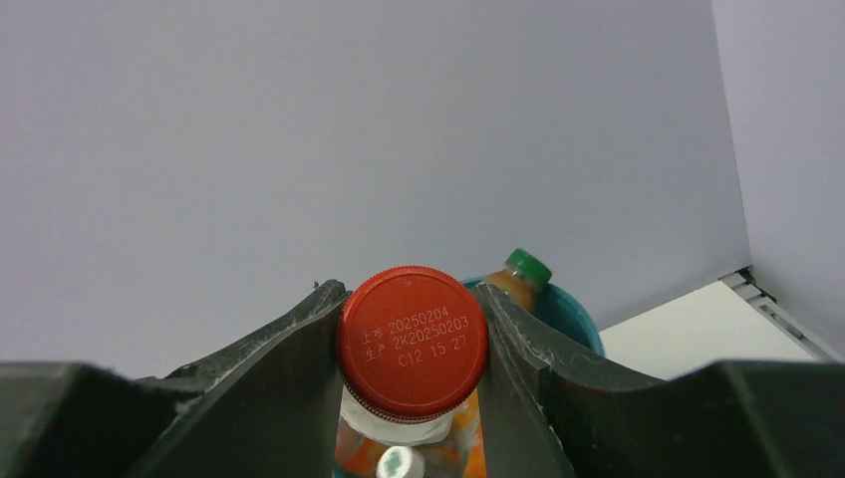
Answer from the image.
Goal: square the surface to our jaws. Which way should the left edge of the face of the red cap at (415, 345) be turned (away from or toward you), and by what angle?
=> Turn it away from me by 3 degrees.
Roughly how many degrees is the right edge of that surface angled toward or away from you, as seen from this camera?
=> Away by 3 degrees.
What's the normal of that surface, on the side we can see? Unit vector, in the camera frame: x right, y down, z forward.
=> x=0.06, y=-0.33, z=-0.94
